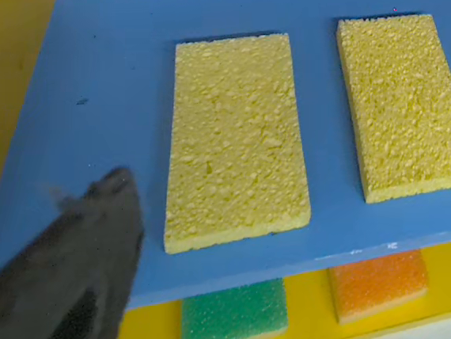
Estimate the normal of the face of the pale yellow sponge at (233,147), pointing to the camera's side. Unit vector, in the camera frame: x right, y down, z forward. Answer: x=-0.04, y=-0.47, z=-0.88
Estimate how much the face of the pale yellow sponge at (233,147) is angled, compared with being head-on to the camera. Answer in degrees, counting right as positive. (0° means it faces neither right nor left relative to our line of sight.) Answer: -2
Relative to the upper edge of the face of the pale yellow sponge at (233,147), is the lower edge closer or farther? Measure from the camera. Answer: closer
